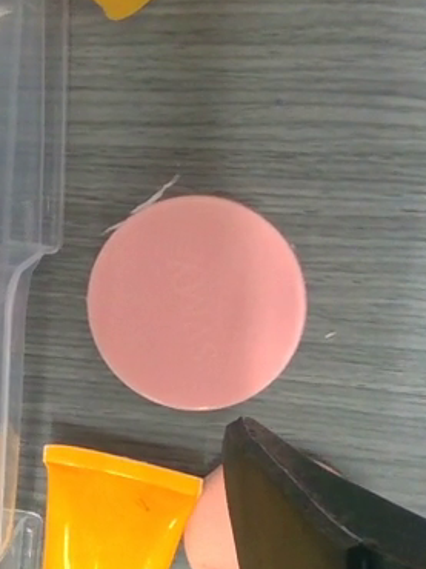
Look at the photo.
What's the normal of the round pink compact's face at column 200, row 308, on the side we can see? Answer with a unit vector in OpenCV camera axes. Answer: (-0.05, 0.15, -0.99)
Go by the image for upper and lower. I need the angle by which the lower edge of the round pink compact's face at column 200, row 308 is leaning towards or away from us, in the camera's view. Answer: 11° away
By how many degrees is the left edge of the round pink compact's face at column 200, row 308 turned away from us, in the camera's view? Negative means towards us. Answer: 4
